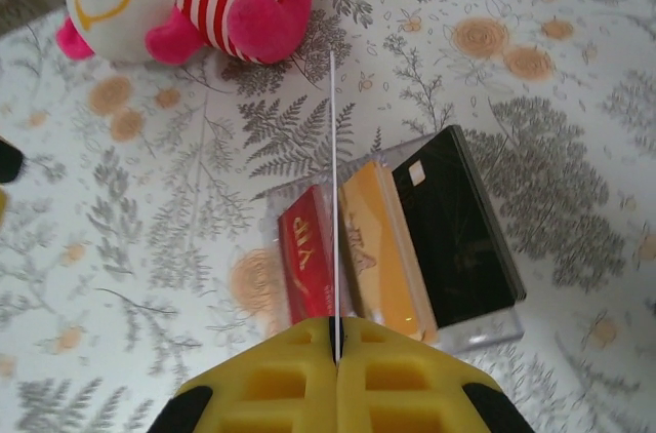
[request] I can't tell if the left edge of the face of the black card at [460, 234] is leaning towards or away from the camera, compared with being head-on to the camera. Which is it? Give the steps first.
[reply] Normal (right, down, forward): [-0.80, -0.08, -0.60]
Result: Away
